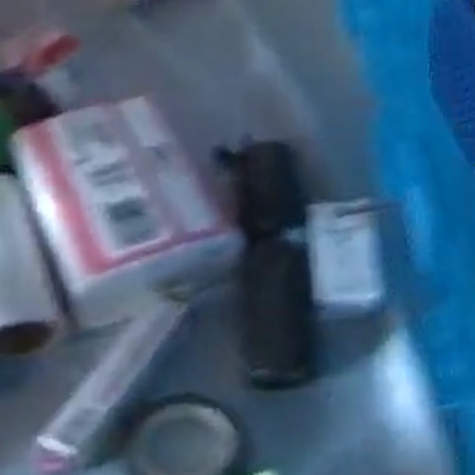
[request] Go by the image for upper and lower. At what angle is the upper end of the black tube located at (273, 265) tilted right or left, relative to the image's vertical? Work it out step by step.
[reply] Ends: upper (264, 140); lower (281, 389)
Result: 4° left
